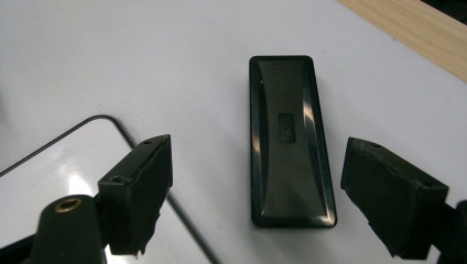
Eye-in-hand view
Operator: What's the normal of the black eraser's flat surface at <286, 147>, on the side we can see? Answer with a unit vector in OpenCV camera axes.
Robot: [-0.05, -0.38, -0.92]
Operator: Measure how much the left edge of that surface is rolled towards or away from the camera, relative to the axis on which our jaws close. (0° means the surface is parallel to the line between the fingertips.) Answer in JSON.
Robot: {"direction": "away", "degrees": 3}
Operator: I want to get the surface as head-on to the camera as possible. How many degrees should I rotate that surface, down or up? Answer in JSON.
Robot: {"turn": "down", "degrees": 19}
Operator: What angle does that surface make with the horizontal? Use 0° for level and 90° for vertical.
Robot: 3 degrees.
